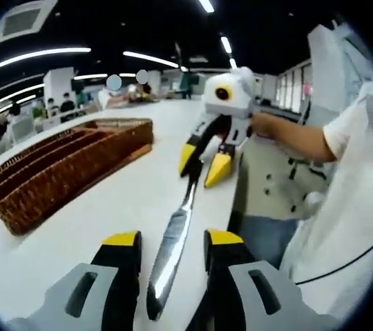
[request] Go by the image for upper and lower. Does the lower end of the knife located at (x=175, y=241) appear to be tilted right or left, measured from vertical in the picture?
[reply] Left.
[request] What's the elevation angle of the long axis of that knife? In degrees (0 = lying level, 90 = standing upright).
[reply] 1 degree.
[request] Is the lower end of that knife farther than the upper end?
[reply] No.
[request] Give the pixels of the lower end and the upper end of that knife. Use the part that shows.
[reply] (x=144, y=317) and (x=198, y=159)
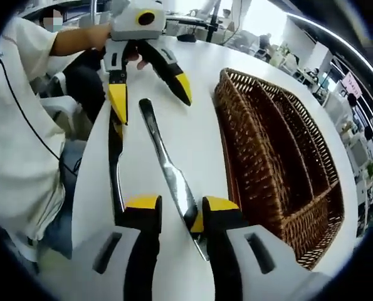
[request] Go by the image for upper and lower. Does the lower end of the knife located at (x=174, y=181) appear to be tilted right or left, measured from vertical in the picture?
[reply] Right.
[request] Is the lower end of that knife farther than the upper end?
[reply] No.
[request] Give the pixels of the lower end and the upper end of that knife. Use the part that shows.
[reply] (x=209, y=259) and (x=143, y=98)
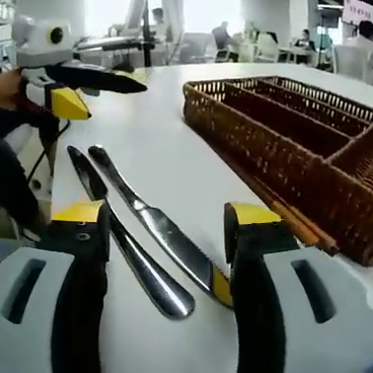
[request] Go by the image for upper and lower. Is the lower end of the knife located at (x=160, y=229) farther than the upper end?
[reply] No.
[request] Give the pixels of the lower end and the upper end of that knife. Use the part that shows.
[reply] (x=238, y=301) and (x=92, y=145)
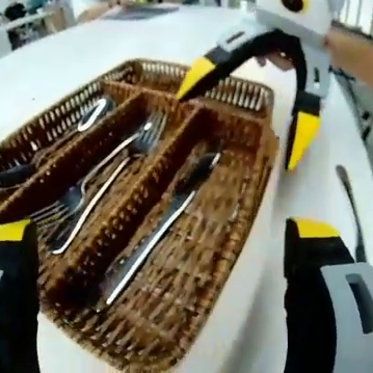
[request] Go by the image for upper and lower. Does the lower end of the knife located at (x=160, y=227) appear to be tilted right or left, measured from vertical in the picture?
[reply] Left.
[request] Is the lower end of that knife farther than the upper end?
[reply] No.
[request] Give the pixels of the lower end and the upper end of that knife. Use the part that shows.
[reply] (x=97, y=302) and (x=216, y=145)
